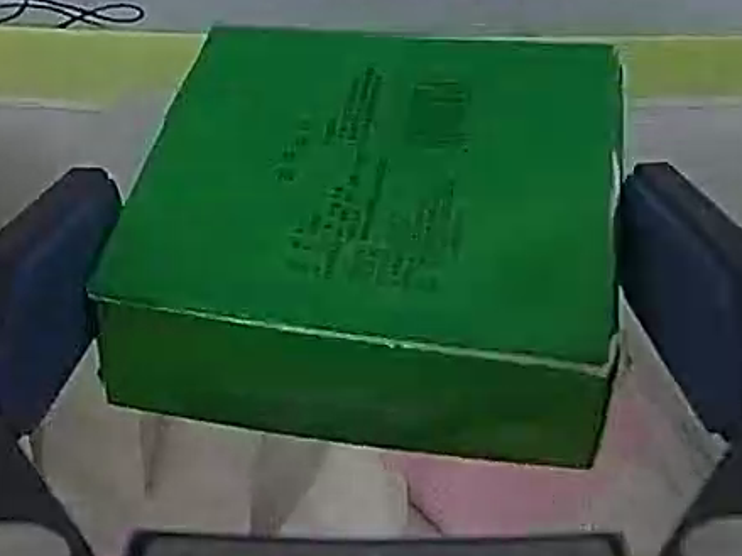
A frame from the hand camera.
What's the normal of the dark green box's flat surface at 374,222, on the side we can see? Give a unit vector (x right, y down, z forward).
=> x=-0.01, y=-0.60, z=-0.80
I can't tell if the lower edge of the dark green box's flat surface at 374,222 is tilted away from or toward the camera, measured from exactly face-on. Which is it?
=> toward
